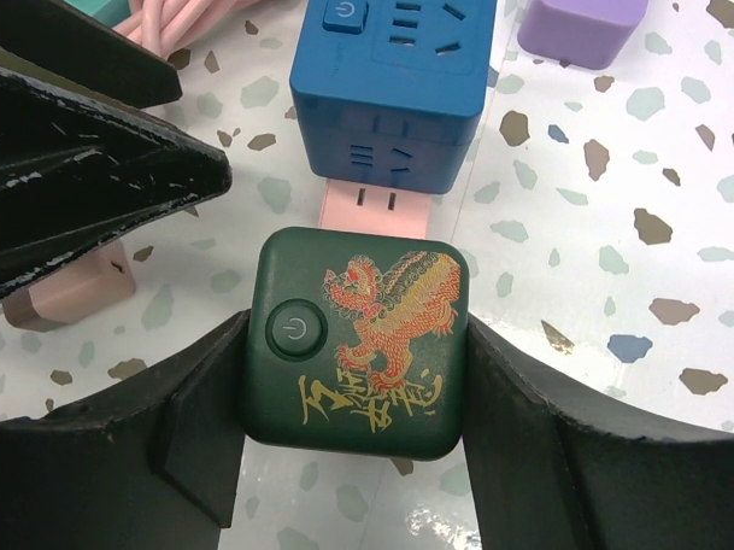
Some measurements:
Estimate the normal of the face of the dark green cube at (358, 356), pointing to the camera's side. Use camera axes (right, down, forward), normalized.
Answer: [0.01, -0.24, -0.97]
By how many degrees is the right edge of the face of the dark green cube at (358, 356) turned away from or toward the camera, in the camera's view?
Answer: 1 deg toward
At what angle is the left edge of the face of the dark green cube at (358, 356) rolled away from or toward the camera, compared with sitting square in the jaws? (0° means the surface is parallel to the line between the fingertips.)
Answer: 1 deg away
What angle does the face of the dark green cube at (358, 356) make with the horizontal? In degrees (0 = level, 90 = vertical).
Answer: 2 deg
